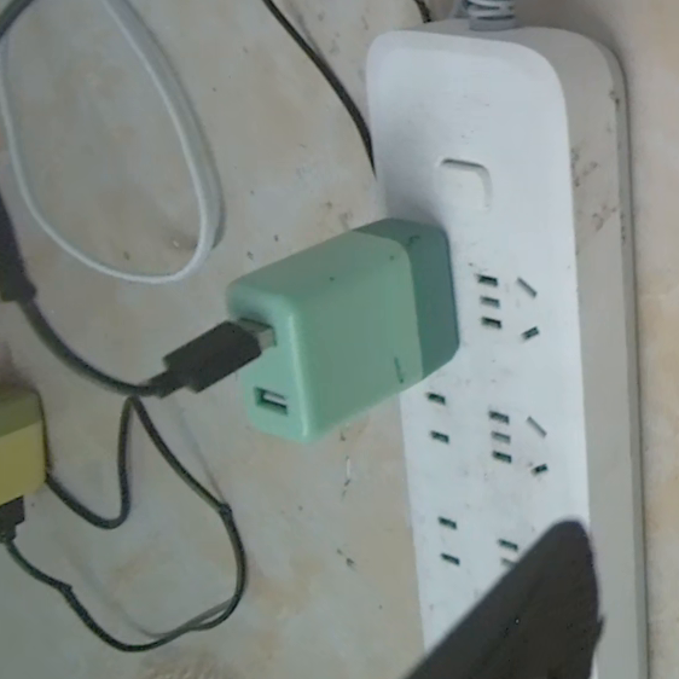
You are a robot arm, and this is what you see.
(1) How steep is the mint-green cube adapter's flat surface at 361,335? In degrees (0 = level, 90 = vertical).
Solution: 78 degrees
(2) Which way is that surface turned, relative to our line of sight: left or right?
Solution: Right
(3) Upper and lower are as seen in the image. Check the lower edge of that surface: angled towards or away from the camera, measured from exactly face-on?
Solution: Away
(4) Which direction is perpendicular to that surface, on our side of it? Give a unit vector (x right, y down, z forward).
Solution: (0.41, 0.20, -0.89)
